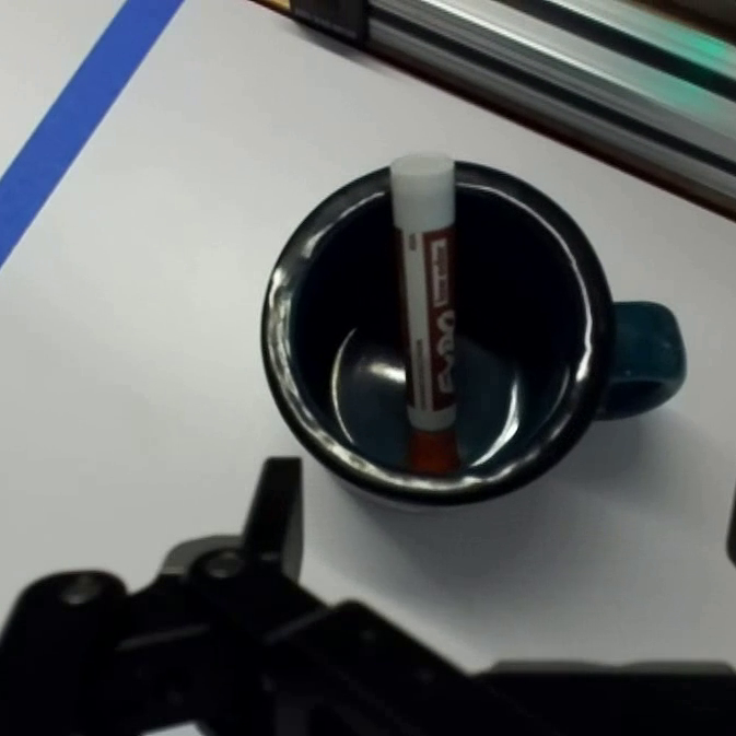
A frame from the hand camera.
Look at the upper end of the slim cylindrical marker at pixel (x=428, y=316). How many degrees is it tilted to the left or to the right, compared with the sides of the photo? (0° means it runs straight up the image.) 1° to the left.
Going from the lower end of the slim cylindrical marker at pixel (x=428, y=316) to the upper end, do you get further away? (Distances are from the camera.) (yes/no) No.
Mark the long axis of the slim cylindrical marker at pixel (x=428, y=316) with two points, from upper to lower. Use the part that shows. (x=425, y=154) and (x=432, y=473)
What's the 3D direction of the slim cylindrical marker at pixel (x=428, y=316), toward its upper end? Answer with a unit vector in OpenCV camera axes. (-0.06, -0.84, -0.53)
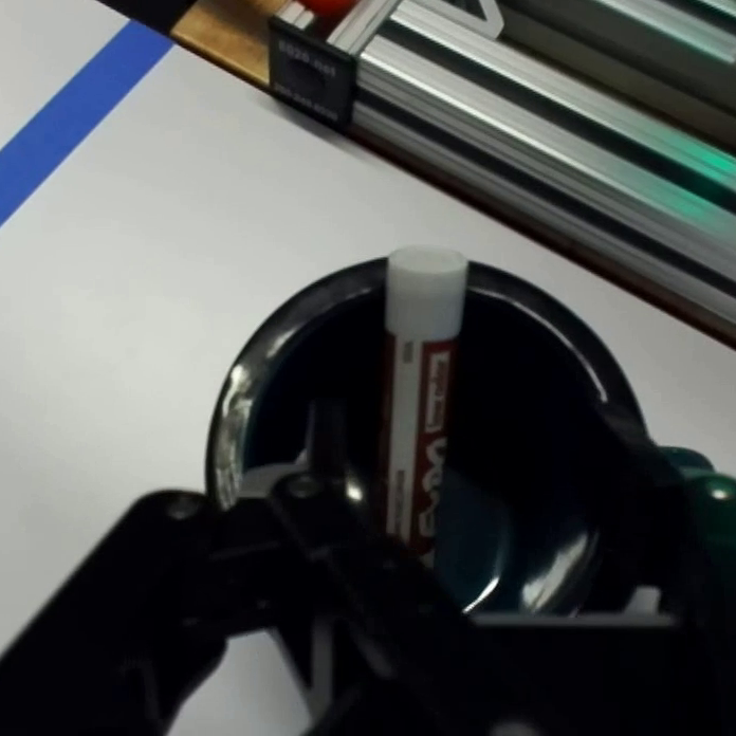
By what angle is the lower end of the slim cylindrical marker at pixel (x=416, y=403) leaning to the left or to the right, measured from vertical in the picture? 5° to the left.
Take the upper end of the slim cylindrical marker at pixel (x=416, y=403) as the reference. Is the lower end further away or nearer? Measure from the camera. Further away.
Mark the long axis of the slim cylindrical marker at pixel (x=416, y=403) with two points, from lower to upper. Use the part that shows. (x=401, y=562) and (x=430, y=247)
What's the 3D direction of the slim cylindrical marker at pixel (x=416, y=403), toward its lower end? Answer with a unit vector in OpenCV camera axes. (-0.06, 0.91, 0.40)
